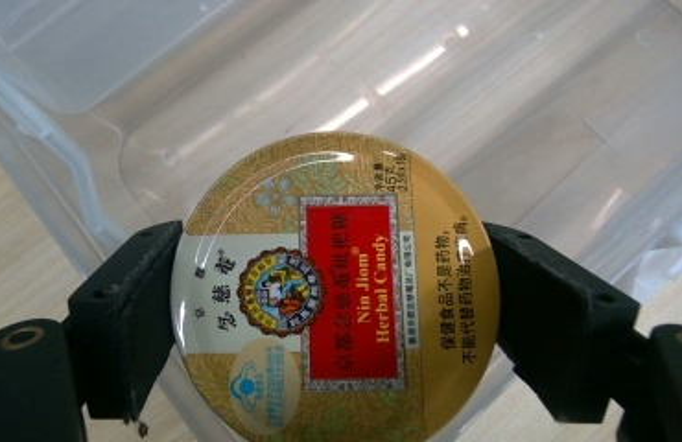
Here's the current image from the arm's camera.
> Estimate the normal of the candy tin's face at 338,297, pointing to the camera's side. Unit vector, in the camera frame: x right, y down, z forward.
(0.11, -0.12, -0.99)
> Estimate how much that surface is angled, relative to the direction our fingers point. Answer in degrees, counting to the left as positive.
1
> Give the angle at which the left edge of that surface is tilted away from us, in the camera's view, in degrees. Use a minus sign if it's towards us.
-6
